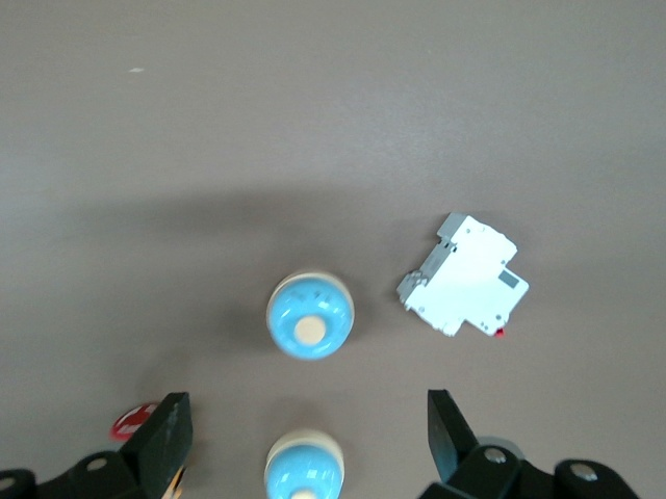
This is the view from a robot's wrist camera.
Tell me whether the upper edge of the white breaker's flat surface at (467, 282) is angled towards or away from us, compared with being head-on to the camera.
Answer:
Towards.
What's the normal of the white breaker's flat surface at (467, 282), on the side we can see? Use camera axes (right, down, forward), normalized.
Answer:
(0.02, 0.17, -0.98)
